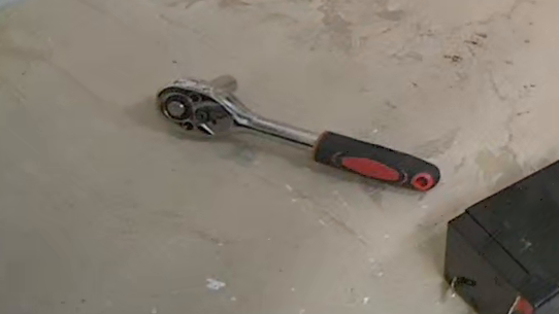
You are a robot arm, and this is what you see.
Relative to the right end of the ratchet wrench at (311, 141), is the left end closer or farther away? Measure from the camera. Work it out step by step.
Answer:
Ends: left (159, 92); right (438, 181)
Axis, right to left (right, down, forward): x=-0.83, y=-0.34, z=0.45
Result: Farther away
